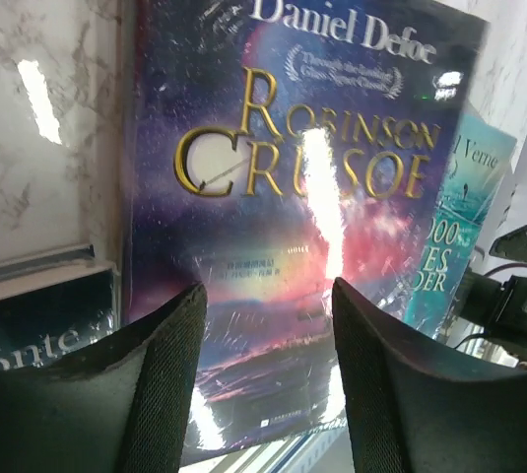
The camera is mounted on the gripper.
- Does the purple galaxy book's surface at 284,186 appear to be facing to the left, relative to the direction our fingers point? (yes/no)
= No
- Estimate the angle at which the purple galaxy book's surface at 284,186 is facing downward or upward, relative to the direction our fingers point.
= 26° up
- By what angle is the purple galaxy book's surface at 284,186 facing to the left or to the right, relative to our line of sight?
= 30° right
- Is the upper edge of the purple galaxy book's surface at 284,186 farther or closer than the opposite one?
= Closer
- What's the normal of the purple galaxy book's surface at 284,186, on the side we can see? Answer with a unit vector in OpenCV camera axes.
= (0.44, 0.36, -0.82)
